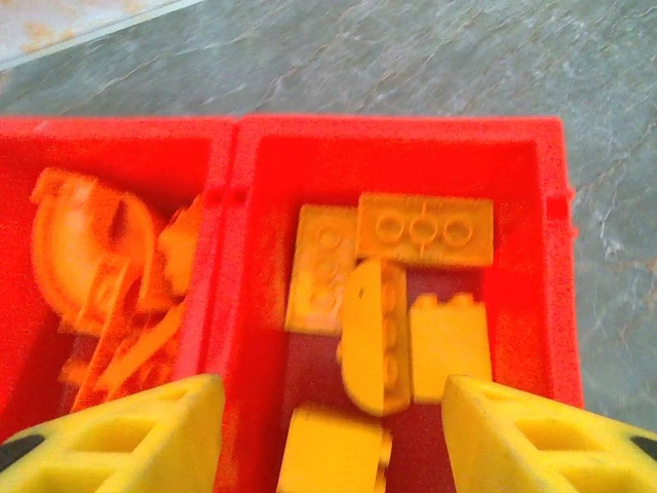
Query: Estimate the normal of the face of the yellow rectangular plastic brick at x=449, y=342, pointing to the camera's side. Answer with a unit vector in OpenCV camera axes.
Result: [-0.11, -0.26, -0.96]
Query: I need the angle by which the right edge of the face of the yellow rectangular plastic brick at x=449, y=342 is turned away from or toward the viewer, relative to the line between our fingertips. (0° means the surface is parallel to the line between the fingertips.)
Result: toward by 6°
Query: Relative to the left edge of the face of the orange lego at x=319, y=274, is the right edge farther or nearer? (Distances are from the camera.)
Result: nearer
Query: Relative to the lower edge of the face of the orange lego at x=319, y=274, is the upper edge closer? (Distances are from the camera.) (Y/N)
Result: N
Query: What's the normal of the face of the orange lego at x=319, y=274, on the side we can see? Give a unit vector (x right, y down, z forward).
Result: [-0.12, -0.21, -0.97]
